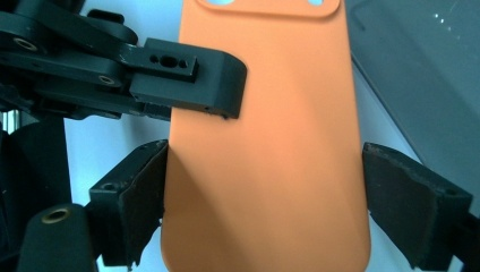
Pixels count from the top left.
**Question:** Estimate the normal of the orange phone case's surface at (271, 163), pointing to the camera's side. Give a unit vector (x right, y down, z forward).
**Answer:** x=0.00, y=-0.20, z=-0.98

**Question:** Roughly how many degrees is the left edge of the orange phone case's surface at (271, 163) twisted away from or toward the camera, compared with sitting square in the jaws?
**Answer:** away by 1°

